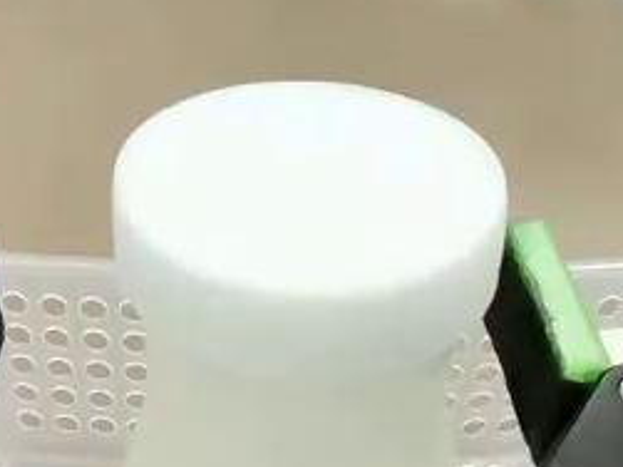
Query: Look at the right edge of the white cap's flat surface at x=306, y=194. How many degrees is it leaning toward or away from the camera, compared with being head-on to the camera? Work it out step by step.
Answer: Normal (right, down, forward): (0.06, -0.78, -0.62)
Result: Away by 5°.
